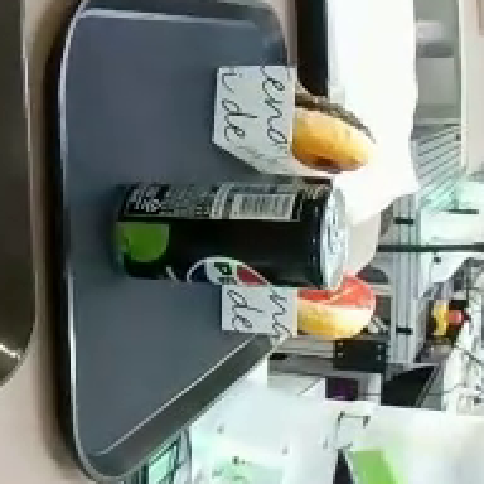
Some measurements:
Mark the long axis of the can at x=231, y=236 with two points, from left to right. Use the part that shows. x=117, y=233 and x=346, y=238
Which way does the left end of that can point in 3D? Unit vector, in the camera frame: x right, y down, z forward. (-0.94, -0.02, 0.33)
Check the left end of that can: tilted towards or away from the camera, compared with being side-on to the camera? away from the camera
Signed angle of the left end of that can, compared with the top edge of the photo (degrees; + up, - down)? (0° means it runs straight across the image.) 1
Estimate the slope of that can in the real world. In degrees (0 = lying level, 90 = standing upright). 87°
